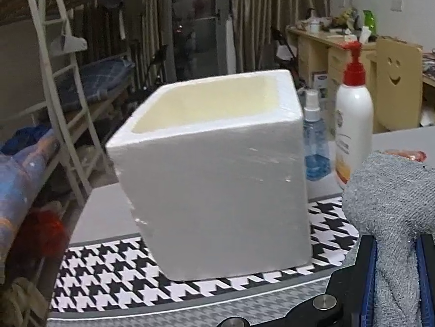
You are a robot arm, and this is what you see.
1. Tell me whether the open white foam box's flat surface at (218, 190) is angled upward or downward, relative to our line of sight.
Down.
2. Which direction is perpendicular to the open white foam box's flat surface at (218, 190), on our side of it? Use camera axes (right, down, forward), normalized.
(-0.12, 0.49, -0.87)
